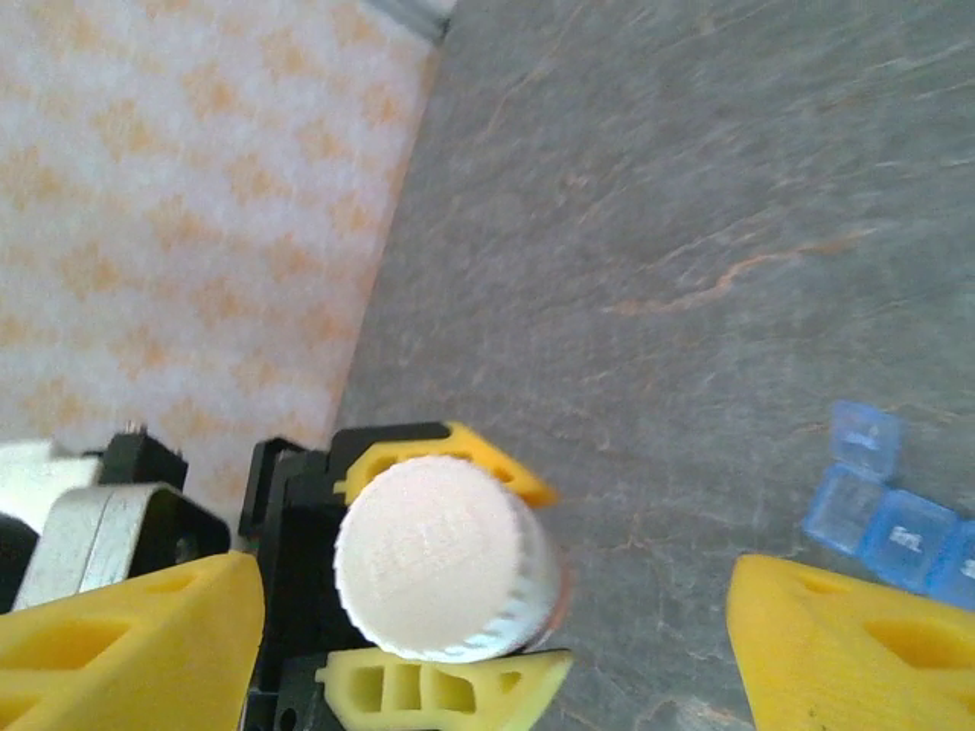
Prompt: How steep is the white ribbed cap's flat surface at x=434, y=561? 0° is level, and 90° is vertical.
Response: 41°.

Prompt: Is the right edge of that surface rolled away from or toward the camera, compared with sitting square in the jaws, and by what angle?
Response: Toward by 8°.

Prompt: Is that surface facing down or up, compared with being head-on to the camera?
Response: Up.

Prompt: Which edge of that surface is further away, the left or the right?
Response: Left.

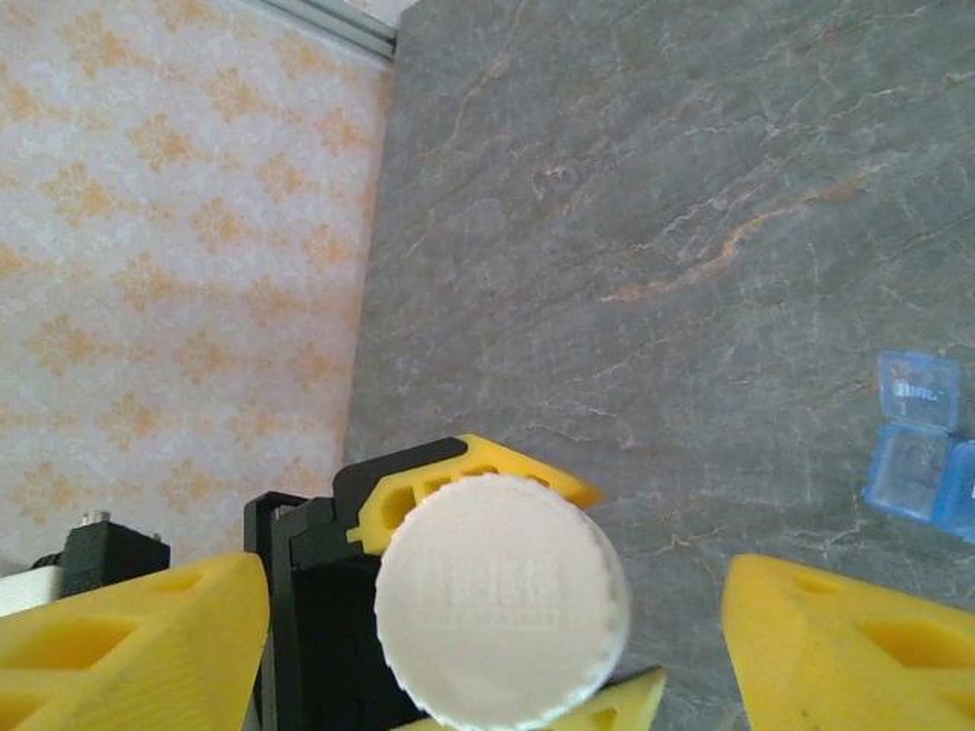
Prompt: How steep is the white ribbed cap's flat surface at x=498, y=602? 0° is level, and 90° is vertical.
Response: 43°.

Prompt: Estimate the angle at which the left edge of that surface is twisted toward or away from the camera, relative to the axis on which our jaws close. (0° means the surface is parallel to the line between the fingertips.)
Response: Away by 8°.

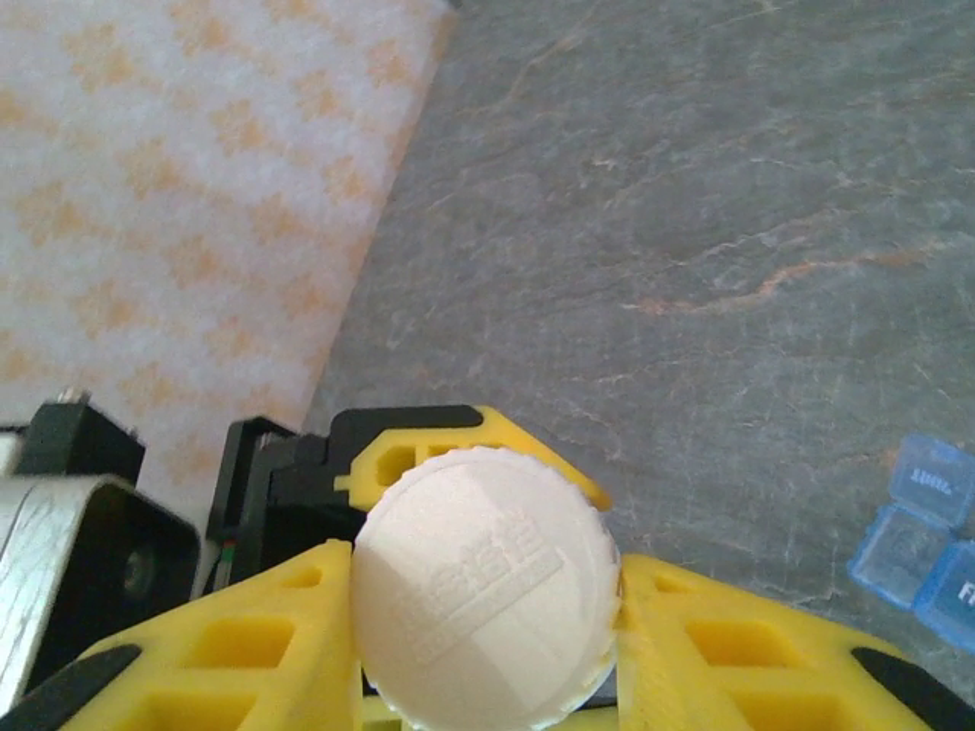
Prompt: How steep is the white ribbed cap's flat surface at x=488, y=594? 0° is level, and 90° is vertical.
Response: 38°.

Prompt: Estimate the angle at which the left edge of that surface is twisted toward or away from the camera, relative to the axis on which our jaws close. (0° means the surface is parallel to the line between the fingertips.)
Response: Away by 6°.

